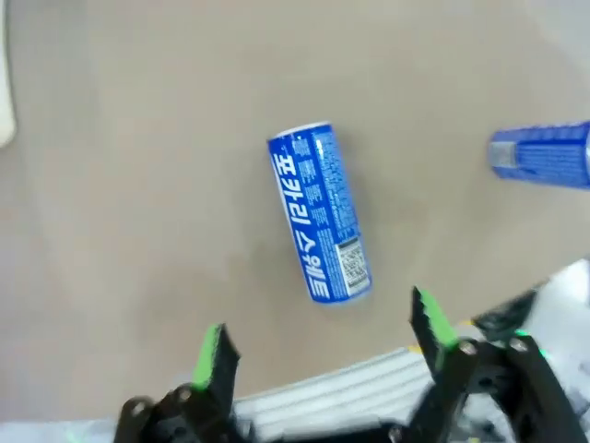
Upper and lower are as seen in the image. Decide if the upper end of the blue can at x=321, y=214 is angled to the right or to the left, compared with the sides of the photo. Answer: left
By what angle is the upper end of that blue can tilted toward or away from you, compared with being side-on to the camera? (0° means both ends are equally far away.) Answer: 10 deg toward
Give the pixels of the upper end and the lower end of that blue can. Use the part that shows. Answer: x=297, y=127 and x=344, y=302
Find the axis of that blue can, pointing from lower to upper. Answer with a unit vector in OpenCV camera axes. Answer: [-0.27, -0.95, -0.16]
